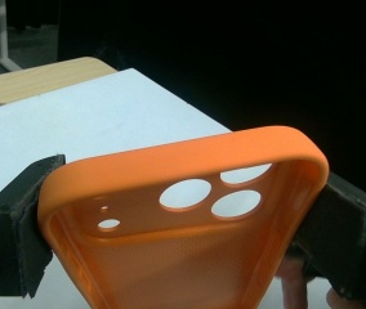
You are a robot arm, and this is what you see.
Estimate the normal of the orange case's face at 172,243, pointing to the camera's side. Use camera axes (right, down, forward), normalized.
x=0.17, y=0.63, z=-0.76
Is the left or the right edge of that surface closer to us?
left
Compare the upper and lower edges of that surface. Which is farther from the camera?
lower
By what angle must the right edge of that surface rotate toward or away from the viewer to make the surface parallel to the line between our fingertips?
turn it 5 deg toward the viewer
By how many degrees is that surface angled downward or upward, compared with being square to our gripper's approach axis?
22 deg down
